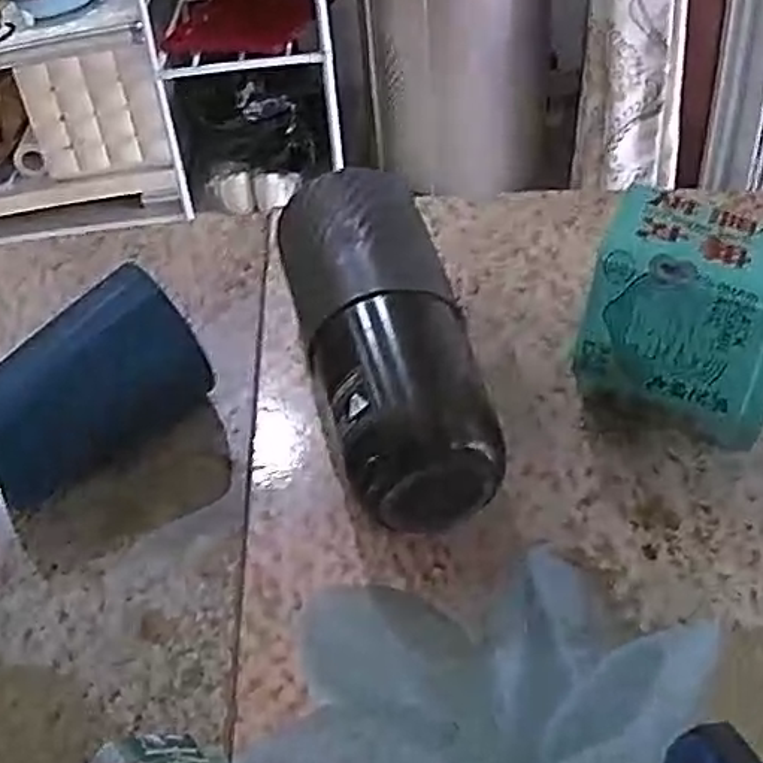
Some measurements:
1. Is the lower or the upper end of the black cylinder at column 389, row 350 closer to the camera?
Lower
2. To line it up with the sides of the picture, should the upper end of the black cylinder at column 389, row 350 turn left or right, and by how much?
Turn it 19 deg right
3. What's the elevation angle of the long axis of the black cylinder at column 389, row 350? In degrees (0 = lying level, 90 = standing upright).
8 deg
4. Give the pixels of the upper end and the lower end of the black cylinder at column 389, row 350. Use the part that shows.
column 328, row 173 and column 447, row 528
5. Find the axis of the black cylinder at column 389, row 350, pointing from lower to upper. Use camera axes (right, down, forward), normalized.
x=-0.25, y=-0.78, z=0.57
